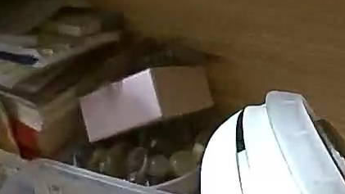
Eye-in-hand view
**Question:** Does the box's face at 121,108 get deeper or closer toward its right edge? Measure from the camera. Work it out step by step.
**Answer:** Normal (right, down, forward): x=-0.55, y=0.14, z=-0.83
Result: Closer.

